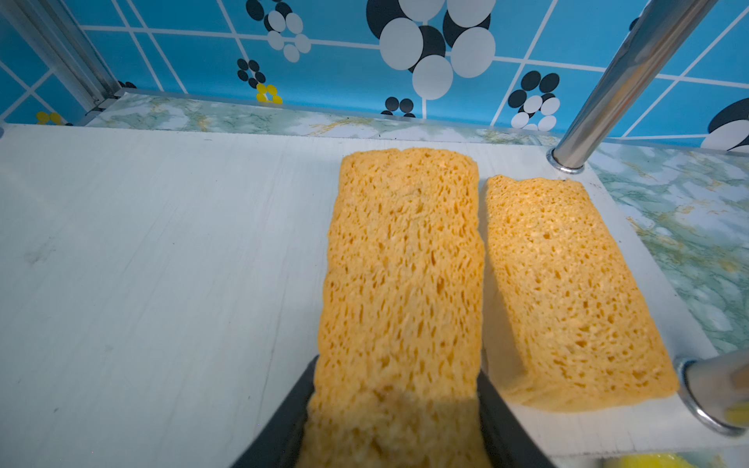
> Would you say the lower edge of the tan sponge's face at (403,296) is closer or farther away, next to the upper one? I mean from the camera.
closer
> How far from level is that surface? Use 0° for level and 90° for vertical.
11°
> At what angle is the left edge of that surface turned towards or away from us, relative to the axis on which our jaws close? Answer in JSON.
{"direction": "none", "degrees": 0}
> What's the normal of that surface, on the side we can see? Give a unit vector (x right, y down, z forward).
x=-0.05, y=-0.41, z=-0.91
